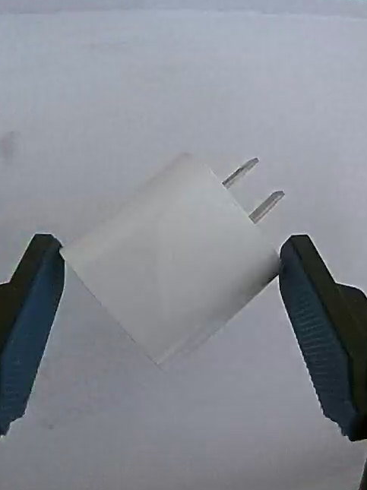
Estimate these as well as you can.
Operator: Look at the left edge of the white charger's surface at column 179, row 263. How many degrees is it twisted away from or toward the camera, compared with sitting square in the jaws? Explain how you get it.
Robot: Normal (right, down, forward): x=0.18, y=0.11, z=-0.98
Line between the fingertips: x=1.00, y=0.00, z=0.05
Result: Toward the camera by 8 degrees
